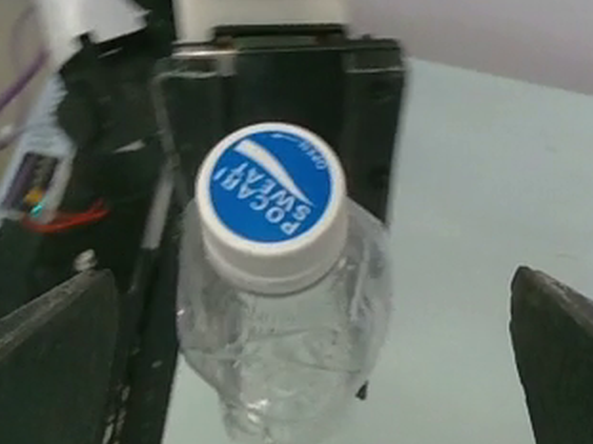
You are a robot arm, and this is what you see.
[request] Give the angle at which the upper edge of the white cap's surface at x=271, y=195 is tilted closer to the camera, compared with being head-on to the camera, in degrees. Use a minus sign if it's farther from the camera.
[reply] -27
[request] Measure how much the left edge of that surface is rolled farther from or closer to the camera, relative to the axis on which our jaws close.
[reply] 1 deg farther
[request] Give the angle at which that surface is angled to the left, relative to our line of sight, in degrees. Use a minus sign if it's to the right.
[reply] 6
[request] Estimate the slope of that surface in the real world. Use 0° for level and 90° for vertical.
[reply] 20 deg
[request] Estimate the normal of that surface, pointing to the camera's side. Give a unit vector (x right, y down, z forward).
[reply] x=-0.06, y=-0.42, z=-0.91
